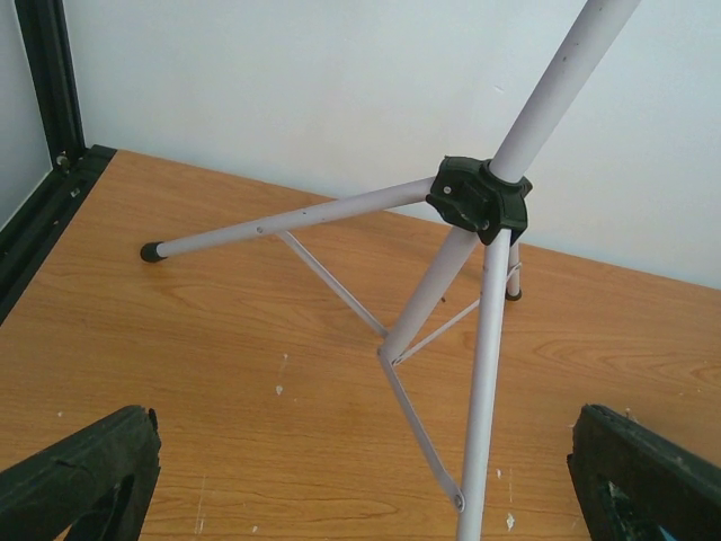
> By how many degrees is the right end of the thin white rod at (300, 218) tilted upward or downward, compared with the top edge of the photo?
Upward by 13°.
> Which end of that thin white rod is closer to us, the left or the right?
The right end.
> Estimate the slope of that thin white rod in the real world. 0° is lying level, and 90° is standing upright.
44°.
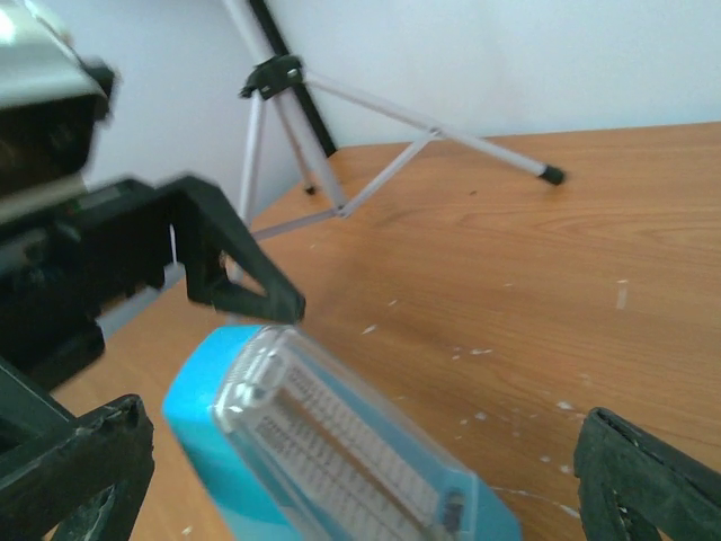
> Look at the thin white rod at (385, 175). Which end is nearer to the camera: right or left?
The right end.
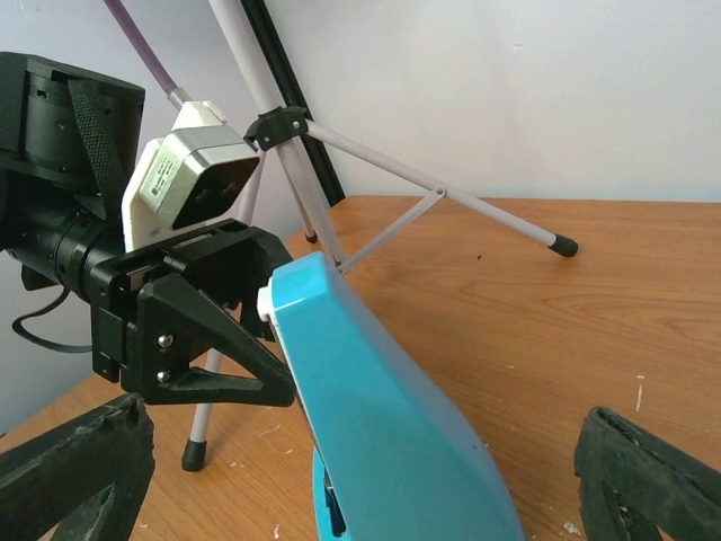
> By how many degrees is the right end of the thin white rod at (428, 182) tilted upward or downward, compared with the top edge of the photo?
Downward by 25°.
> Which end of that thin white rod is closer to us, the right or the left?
The left end.
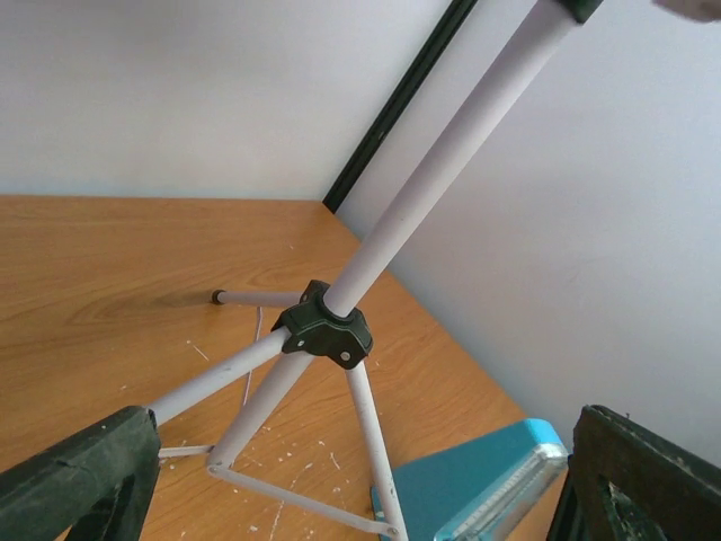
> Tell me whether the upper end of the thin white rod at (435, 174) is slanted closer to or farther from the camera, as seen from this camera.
Closer to the camera.
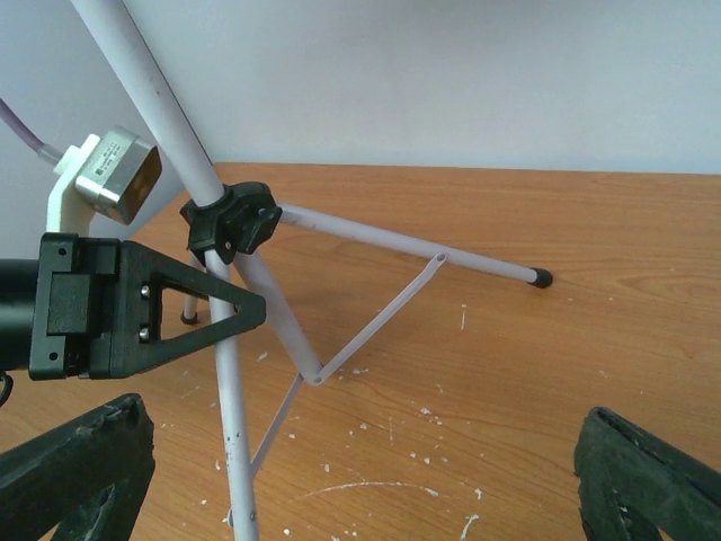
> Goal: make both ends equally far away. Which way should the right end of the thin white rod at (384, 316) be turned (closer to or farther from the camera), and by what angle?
Turn it farther from the camera by 12°.
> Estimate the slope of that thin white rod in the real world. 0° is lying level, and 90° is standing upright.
25°.
